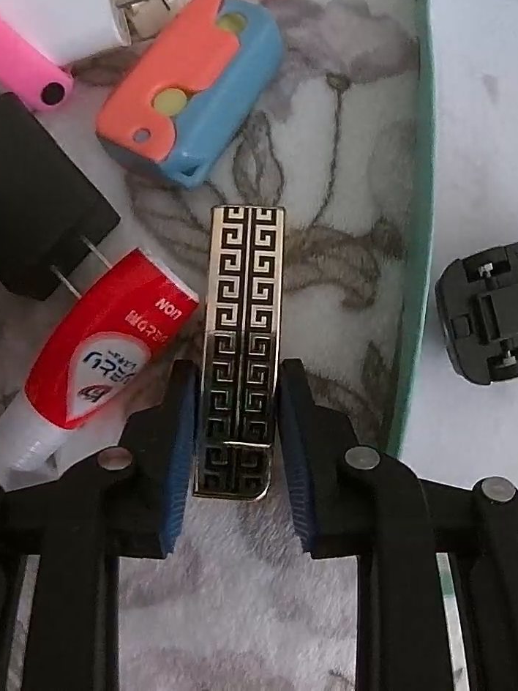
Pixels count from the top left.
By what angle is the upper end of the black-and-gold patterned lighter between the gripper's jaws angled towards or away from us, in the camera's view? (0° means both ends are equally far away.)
Away by 4°.
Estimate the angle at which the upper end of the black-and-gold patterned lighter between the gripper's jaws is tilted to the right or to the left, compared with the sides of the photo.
Right by 5°.
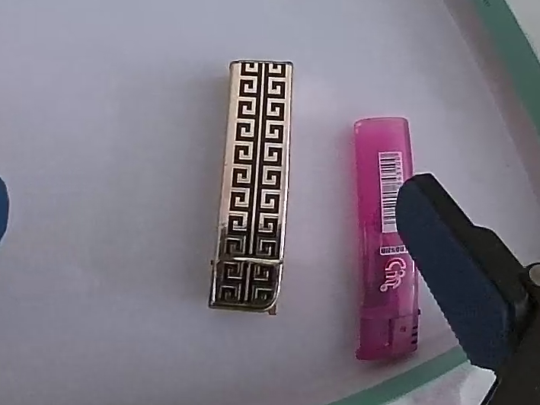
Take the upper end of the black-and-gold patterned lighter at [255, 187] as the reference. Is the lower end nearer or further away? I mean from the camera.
Nearer.
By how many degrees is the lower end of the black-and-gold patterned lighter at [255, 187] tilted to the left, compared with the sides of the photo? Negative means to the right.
3
